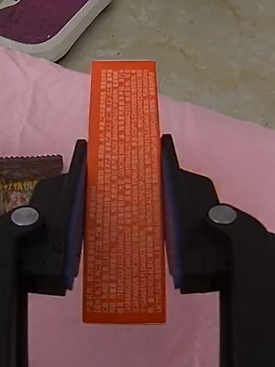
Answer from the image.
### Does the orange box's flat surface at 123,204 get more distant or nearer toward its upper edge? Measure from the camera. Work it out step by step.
Normal (right, down, forward): [0.01, -0.27, -0.96]
Result: more distant

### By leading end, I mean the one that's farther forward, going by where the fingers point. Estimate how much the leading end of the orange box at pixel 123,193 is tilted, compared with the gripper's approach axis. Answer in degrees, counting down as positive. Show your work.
Ends: upper 126,60; lower 119,324
Axis, lower to upper (right, down, forward): [0.01, -0.96, 0.27]
Fingers: [-0.04, -0.57, 0.82]
Result: -40

